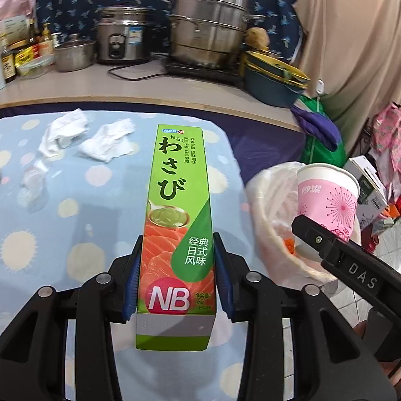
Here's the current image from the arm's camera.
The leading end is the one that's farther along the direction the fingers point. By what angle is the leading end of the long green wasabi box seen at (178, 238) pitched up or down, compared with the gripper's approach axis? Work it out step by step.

Ends: upper (178, 123); lower (178, 352)
Axis, lower to upper (right, down, forward): (-0.07, -0.83, 0.55)
Fingers: (-0.12, -0.33, 0.94)
Result: up by 37 degrees

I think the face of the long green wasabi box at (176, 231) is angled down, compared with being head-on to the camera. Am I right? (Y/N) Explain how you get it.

Normal (right, down, forward): (0.20, -0.56, -0.81)
Result: N

